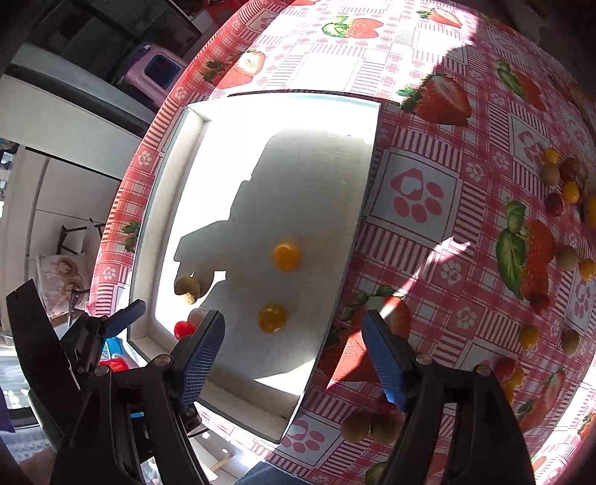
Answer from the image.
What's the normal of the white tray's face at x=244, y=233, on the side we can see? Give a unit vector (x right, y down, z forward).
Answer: x=-0.26, y=-0.12, z=-0.96
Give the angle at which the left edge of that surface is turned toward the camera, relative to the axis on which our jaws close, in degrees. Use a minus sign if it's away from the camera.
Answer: -16
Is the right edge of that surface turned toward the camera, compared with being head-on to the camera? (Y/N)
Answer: Y
